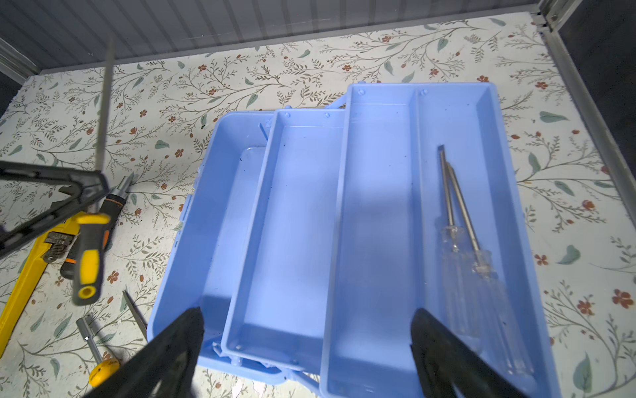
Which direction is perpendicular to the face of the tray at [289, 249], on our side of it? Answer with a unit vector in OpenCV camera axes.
[-0.11, -0.37, -0.92]
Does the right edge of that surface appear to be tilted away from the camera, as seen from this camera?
no
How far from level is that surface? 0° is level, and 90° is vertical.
0 deg
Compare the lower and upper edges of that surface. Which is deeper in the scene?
the upper edge
